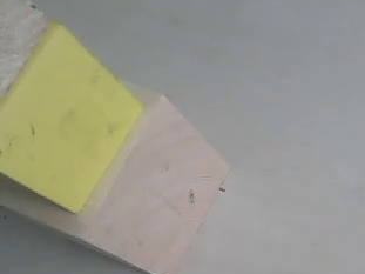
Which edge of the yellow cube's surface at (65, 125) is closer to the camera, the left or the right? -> left
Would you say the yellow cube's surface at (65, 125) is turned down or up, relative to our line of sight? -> down
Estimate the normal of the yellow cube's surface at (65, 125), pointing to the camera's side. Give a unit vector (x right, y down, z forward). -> (0.74, 0.26, -0.62)
